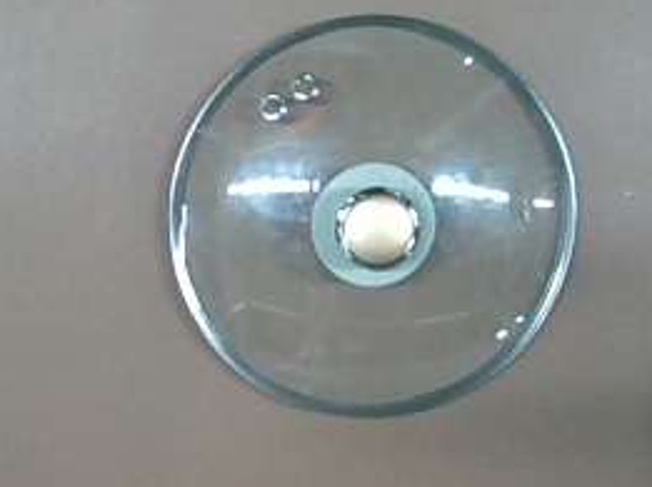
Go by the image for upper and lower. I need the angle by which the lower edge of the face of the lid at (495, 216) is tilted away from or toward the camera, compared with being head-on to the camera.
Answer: 4° away from the camera
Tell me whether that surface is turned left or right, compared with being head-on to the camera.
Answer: Right
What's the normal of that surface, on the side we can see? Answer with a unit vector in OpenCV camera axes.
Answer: [0.07, 0.09, -0.99]
